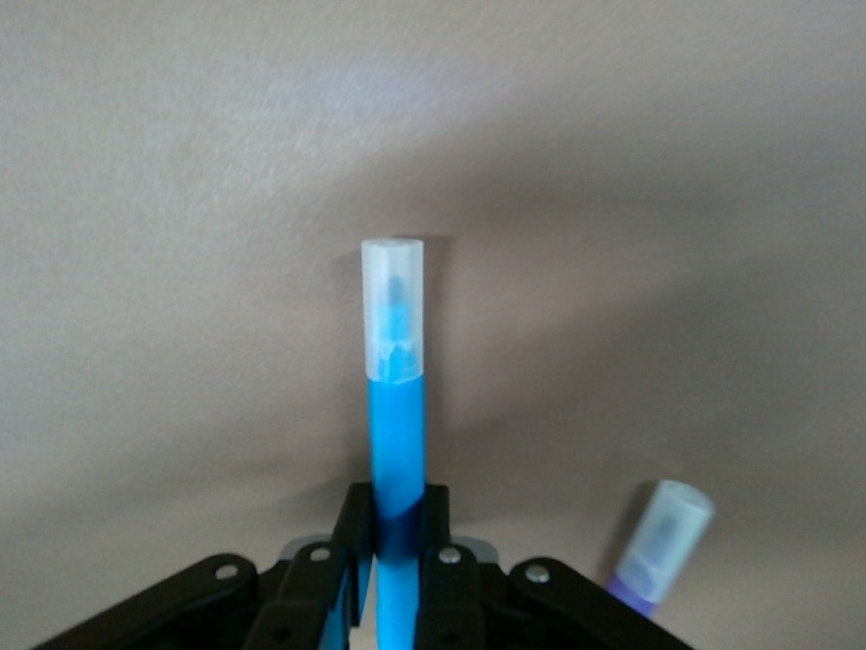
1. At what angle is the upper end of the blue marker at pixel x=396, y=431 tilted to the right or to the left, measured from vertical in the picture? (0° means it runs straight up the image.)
1° left
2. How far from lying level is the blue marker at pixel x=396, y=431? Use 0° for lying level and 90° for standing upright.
3°
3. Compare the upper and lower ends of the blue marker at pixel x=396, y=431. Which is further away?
Lower
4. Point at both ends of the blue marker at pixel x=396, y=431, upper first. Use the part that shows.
x=394, y=240 and x=398, y=649
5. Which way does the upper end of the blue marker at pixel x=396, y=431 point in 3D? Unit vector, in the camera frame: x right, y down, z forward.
(0.01, -0.98, -0.22)
